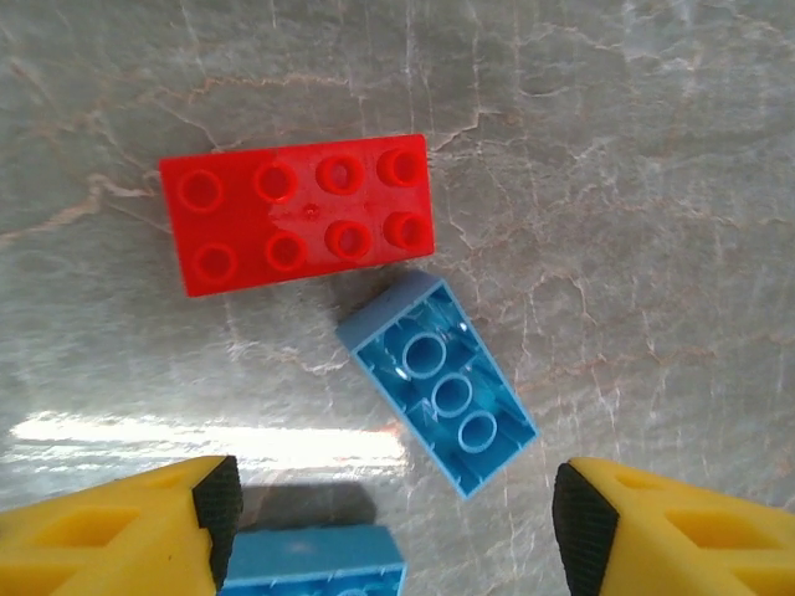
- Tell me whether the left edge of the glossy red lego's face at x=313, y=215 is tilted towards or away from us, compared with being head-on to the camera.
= Towards.
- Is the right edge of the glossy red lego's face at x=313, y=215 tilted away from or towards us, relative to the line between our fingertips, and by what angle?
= Away by 22 deg.
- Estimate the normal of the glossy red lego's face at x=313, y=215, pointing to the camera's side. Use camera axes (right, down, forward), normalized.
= x=0.37, y=0.24, z=-0.90
